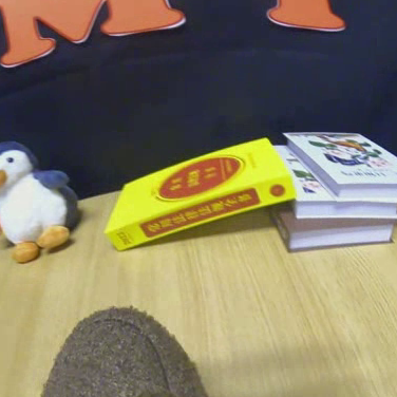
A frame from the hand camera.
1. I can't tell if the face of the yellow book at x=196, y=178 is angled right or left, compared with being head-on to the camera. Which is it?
Left.
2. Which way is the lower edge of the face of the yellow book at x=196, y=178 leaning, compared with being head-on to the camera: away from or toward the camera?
Toward.
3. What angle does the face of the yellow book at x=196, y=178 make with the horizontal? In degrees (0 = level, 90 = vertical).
14°.
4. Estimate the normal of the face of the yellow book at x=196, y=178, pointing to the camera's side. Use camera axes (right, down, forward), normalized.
(-0.39, -0.81, -0.45)
